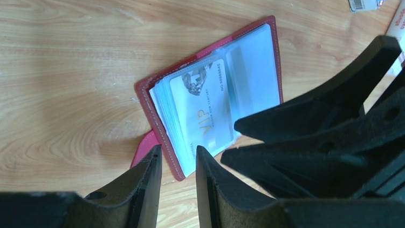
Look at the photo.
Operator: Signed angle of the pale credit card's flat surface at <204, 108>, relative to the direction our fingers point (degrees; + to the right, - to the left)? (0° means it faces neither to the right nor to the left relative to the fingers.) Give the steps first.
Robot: Normal (right, down, forward): [0.60, 0.28, -0.75]
Fingers: [-0.06, -0.75, 0.65]
Result: 35
